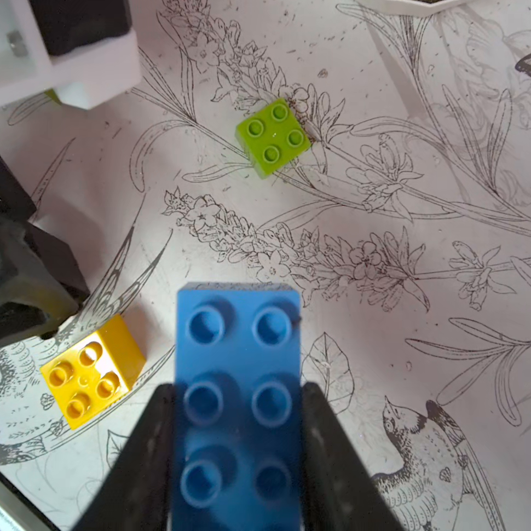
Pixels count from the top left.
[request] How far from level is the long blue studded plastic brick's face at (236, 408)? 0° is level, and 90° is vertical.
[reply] 9°
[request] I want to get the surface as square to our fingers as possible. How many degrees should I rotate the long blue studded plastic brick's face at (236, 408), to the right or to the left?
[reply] Turn it left by 3°
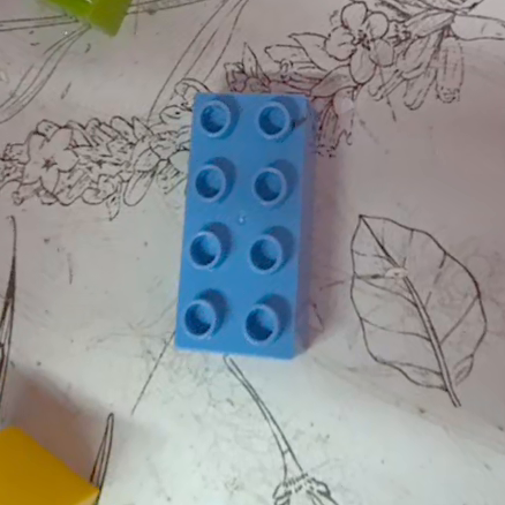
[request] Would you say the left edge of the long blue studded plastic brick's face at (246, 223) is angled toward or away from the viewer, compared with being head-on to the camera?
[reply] Away
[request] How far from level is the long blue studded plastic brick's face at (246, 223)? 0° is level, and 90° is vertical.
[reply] 2°
